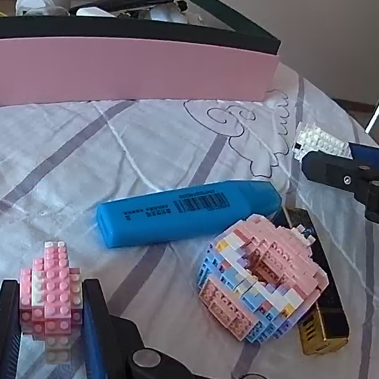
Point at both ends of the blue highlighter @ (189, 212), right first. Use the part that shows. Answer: (279, 190) and (97, 232)
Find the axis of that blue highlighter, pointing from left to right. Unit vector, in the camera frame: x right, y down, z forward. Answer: [0.84, -0.17, 0.52]
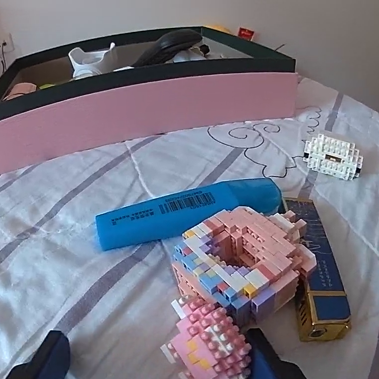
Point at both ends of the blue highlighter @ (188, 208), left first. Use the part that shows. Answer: (98, 238) and (278, 181)
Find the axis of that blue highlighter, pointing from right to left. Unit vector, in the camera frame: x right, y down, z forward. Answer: [-0.93, 0.29, -0.21]
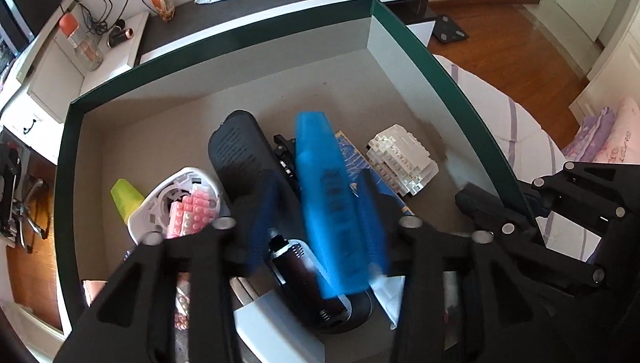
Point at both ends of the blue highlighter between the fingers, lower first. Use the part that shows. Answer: (351, 294) and (306, 111)
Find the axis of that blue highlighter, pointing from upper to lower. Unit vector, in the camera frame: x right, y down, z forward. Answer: [0.20, 0.87, -0.45]
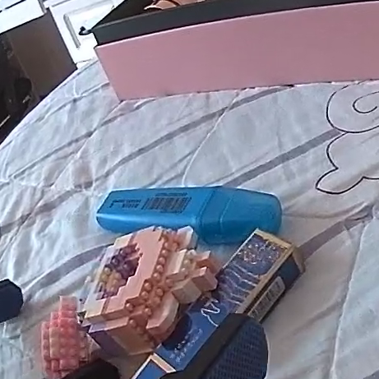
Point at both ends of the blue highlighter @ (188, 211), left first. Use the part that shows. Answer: (95, 206) and (281, 215)
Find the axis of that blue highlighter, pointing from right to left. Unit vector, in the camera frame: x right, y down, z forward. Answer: [-0.77, -0.01, 0.64]
